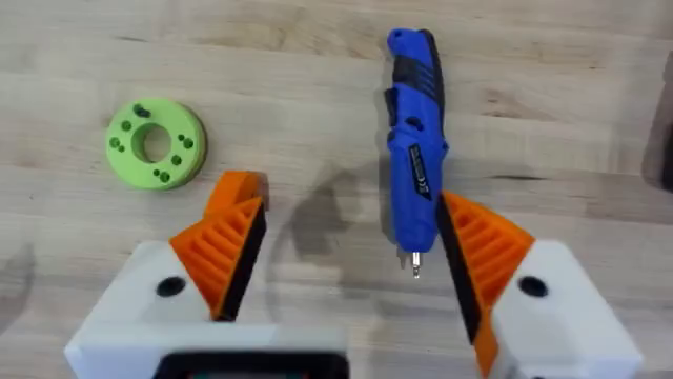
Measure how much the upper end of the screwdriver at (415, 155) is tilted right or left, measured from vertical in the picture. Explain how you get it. Ends: upper (415, 27); lower (416, 277)
Result: 0 deg.
